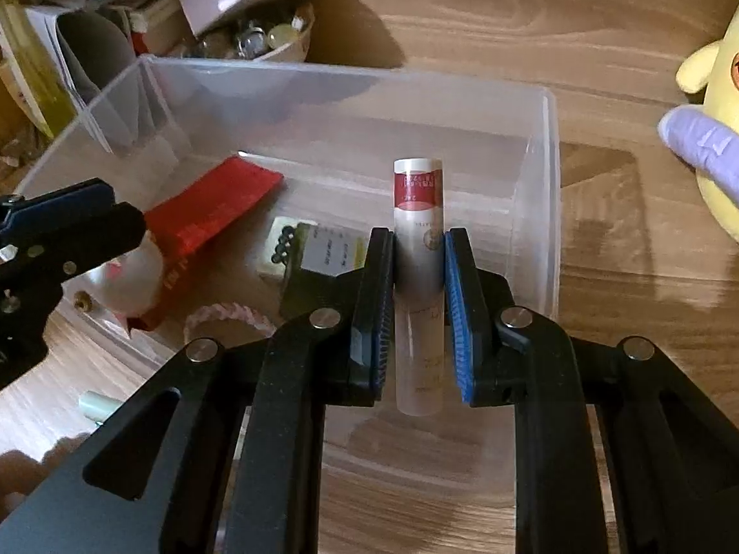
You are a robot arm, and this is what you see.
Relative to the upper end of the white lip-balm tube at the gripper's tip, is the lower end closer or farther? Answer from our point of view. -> farther
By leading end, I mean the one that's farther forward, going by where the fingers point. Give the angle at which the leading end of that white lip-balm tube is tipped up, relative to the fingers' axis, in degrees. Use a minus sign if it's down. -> 67
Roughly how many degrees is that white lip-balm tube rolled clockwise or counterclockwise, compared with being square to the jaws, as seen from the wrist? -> 1 degree counterclockwise
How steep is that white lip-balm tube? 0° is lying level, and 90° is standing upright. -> 38 degrees
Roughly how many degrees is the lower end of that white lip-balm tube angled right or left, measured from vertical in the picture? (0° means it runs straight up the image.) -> 1 degree right
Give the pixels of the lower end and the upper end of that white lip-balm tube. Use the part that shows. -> column 422, row 415 and column 417, row 158
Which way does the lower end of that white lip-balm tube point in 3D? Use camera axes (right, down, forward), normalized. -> x=0.02, y=0.98, z=0.18
